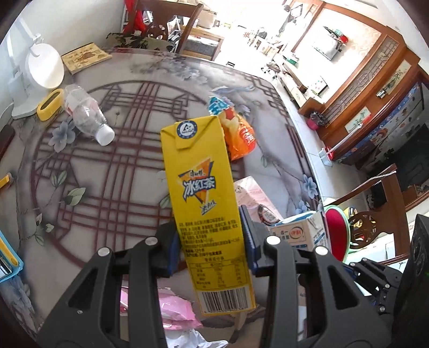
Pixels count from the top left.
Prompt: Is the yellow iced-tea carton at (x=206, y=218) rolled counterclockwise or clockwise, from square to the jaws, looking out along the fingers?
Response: CCW

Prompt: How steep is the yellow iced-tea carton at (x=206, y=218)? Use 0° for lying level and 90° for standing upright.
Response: 19°

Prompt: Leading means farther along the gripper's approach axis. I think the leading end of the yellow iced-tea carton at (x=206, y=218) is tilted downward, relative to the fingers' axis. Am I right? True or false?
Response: false

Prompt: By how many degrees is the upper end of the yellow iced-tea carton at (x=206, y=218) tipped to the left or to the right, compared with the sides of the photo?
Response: 12° left

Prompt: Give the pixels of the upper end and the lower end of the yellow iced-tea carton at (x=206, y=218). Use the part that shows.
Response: (x=188, y=119) and (x=228, y=314)

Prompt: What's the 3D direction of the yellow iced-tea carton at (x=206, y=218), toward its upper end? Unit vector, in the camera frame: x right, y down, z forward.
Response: x=-0.19, y=-0.98, z=0.07

